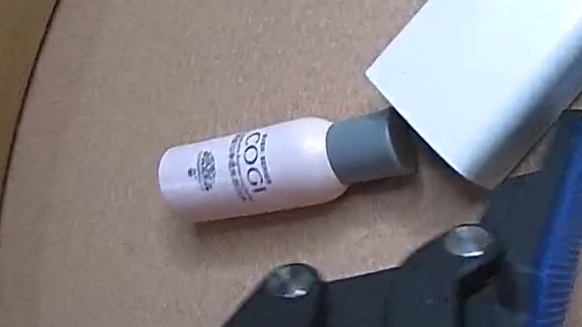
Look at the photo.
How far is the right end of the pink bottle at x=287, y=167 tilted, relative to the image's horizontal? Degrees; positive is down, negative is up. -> -12
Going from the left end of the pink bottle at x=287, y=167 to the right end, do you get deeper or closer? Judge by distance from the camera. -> closer
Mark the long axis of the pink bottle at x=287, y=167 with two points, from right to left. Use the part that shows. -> x=416, y=138 and x=160, y=191
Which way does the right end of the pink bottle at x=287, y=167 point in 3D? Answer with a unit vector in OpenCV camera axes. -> [0.85, -0.20, -0.48]
